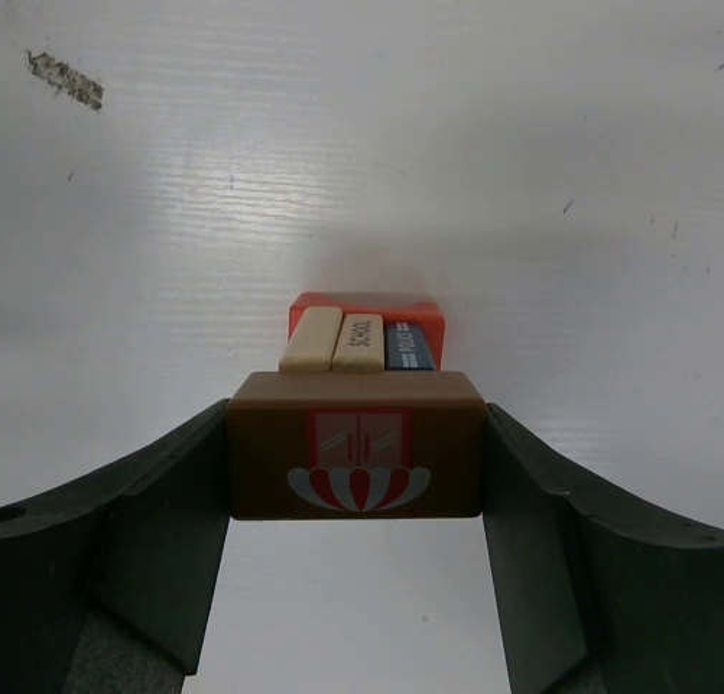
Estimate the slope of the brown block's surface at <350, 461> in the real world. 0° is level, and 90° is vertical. 3 deg
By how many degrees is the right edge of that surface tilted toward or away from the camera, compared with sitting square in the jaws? away from the camera by 2 deg
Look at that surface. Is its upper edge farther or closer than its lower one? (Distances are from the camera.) closer
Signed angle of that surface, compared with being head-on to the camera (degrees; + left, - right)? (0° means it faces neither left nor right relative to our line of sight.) 1
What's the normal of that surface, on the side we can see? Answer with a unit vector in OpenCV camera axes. [-0.01, 0.22, -0.98]
